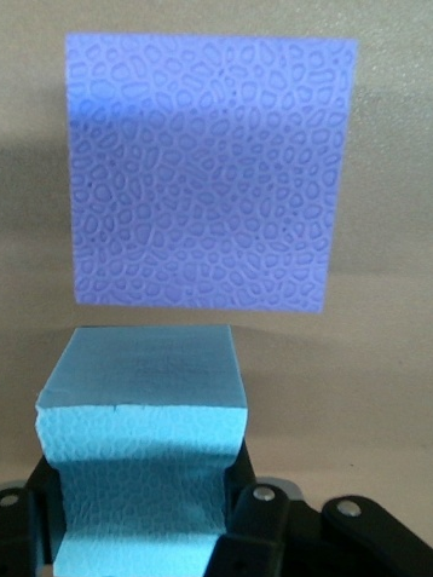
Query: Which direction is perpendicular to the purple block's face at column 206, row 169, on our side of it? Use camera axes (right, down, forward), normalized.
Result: x=0.05, y=0.29, z=-0.96
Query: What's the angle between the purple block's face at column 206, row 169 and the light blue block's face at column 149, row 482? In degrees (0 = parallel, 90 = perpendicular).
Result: 3 degrees
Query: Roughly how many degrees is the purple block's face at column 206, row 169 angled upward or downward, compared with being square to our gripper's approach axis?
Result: downward by 11 degrees
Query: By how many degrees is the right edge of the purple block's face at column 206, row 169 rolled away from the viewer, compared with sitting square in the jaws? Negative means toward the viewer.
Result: -2
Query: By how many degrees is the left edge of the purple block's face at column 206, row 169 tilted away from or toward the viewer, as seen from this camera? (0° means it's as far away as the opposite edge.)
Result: toward the viewer by 2 degrees
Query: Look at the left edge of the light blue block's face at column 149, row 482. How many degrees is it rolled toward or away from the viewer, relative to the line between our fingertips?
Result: 0 degrees
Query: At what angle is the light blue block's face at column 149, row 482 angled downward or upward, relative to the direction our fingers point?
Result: downward by 10 degrees
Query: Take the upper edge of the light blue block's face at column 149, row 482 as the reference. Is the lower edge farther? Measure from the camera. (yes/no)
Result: yes
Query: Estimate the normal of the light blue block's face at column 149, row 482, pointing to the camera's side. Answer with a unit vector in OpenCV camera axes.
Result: x=0.09, y=0.28, z=-0.96
